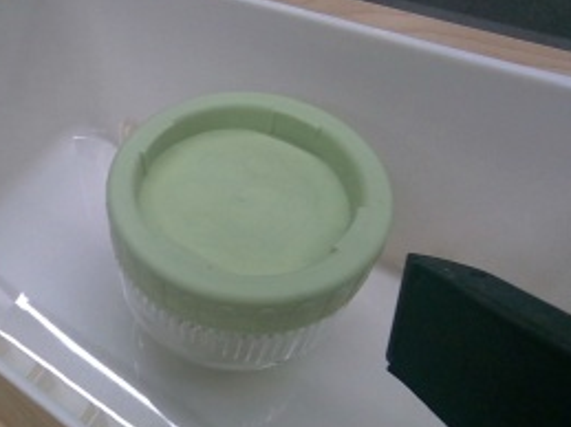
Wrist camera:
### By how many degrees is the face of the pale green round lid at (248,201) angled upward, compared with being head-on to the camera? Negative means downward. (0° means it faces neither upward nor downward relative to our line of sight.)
40

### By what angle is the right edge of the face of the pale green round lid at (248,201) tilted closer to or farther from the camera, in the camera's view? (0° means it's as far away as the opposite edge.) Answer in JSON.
{"direction": "farther", "degrees": 9}

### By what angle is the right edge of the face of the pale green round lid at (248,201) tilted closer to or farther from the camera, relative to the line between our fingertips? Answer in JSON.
{"direction": "closer", "degrees": 5}

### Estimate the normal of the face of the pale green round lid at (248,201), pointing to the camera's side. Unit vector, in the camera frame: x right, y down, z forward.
[0.18, -0.62, -0.77]

